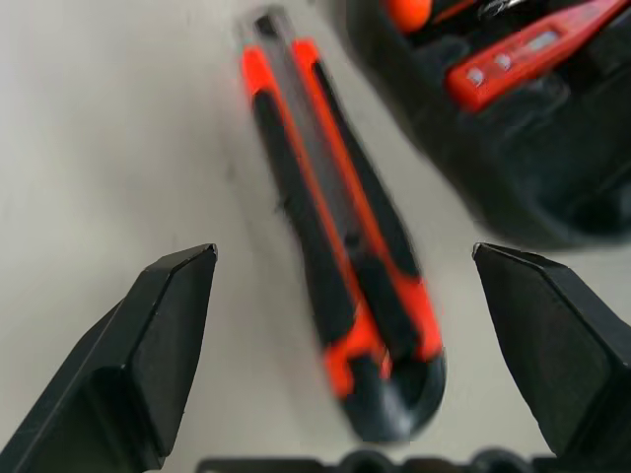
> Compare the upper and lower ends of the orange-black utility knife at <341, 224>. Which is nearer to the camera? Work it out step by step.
Ends: lower <416, 436>; upper <264, 9>
Axis, upper to lower (right, down, forward): [0.31, 0.92, -0.23]
Result: Lower
